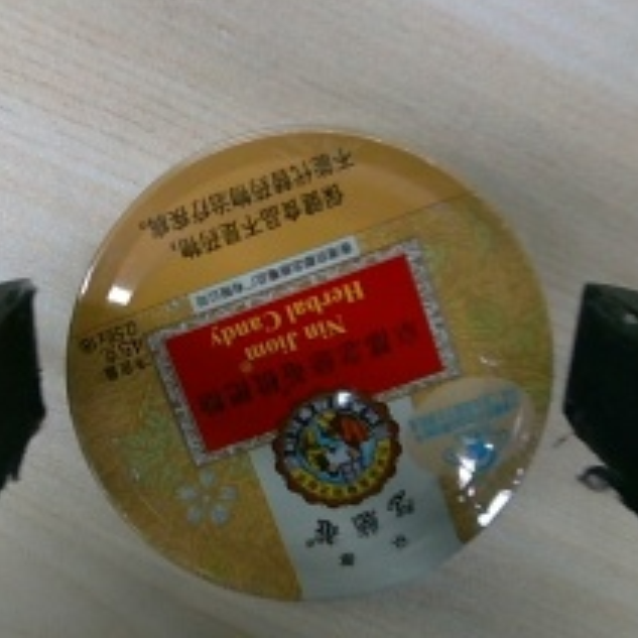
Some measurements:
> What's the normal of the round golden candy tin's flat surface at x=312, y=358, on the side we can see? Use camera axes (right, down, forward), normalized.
x=0.11, y=0.19, z=-0.98
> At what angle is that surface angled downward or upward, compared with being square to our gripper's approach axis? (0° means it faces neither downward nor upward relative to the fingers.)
upward by 11 degrees
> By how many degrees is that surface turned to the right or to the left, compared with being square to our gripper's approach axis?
0 degrees
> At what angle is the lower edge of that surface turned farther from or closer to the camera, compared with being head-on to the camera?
farther from the camera by 14 degrees
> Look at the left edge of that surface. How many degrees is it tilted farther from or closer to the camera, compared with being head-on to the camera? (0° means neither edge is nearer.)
closer to the camera by 6 degrees
